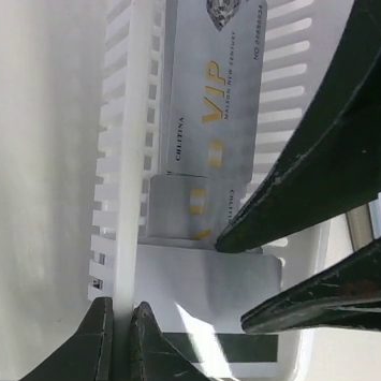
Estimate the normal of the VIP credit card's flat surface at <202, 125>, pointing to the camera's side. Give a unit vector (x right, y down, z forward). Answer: [0.54, -0.05, -0.84]
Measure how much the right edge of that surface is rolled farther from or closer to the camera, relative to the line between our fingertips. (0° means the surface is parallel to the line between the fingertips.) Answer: 24° farther
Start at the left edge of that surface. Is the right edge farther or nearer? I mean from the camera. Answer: Farther
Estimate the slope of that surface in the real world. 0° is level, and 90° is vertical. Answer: 4°
